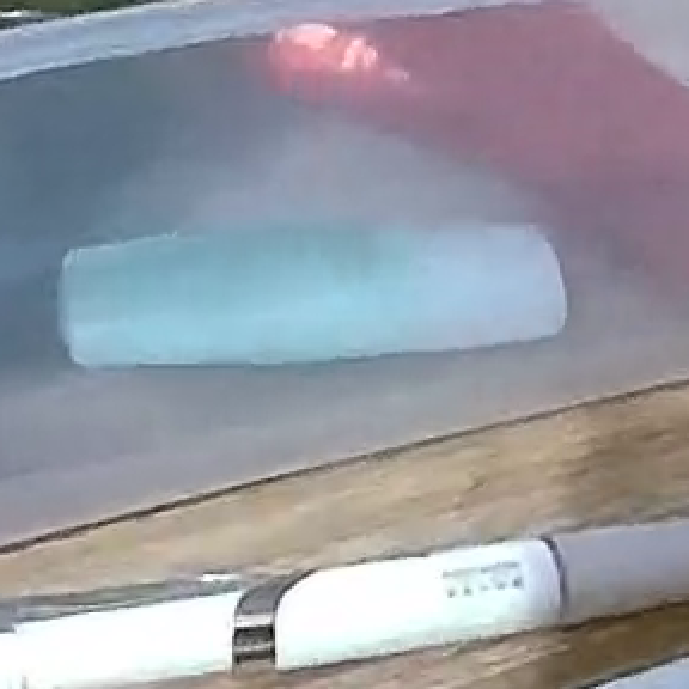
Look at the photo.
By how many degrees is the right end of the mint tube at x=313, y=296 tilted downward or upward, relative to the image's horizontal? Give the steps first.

Ends: right x=567, y=282; left x=59, y=316
Result: 4 degrees up

